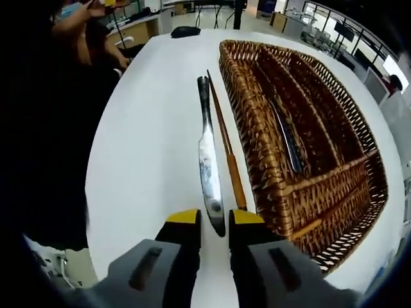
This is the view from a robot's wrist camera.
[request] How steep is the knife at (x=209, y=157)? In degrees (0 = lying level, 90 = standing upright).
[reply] 0°
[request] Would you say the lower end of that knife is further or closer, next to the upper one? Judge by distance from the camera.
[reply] closer
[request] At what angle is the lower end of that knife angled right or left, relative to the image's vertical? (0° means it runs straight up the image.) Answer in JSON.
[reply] {"direction": "right", "degrees": 5}
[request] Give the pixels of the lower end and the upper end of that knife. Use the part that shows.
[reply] (x=216, y=237) and (x=202, y=76)
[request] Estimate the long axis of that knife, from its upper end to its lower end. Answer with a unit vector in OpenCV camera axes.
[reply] (0.07, 0.91, -0.40)
